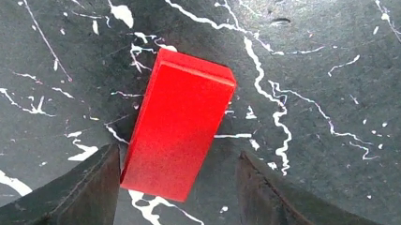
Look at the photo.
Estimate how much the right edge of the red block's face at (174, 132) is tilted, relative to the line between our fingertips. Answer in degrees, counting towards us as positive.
-1
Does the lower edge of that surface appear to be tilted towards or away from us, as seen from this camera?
Away
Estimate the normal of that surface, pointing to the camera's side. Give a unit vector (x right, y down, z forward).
x=0.06, y=0.48, z=-0.88
